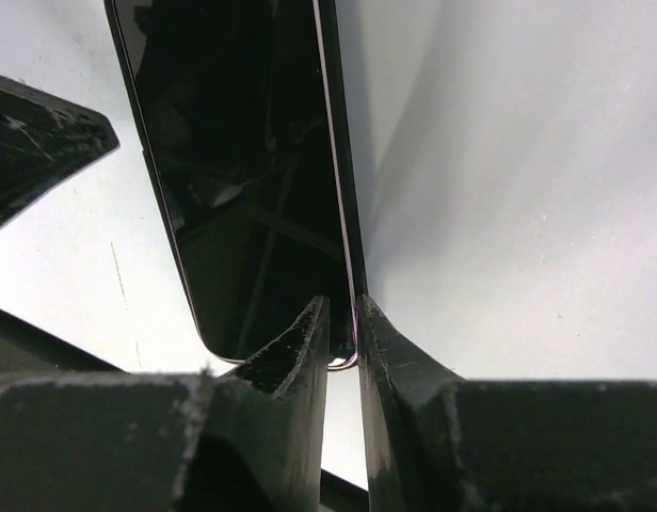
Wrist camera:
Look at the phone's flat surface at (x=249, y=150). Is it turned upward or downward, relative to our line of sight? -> Downward.
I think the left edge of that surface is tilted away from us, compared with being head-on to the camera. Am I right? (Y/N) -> Y
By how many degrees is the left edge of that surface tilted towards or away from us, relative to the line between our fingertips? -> 13° away from us.
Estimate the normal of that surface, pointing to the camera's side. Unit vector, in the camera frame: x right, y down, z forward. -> [-0.25, 0.37, -0.89]
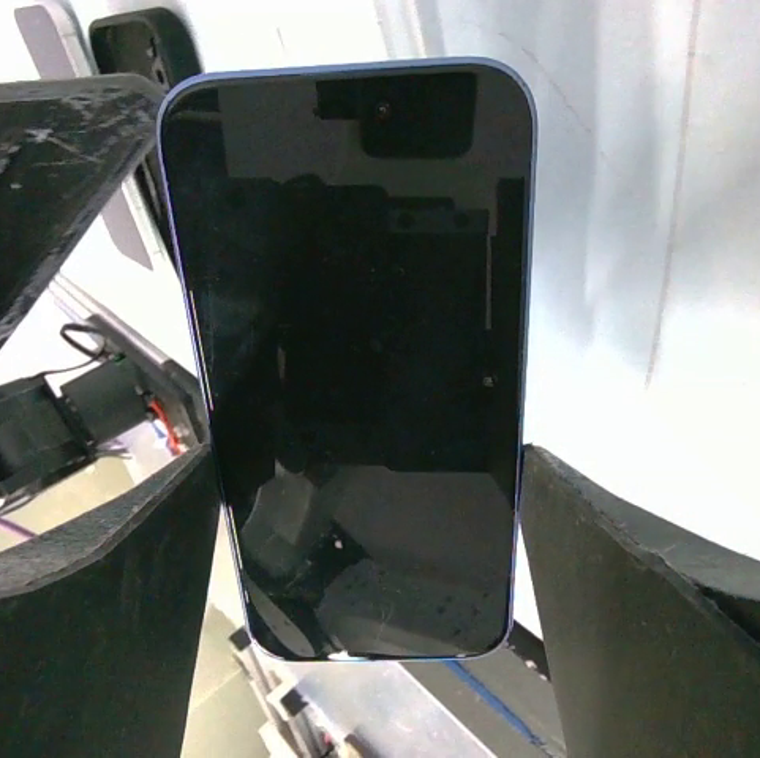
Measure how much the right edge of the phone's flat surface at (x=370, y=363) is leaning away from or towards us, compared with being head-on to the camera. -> 2° towards us.
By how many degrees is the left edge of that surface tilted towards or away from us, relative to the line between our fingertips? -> 2° away from us.
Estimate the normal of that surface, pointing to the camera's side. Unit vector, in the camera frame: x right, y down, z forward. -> [-0.02, 0.35, -0.93]
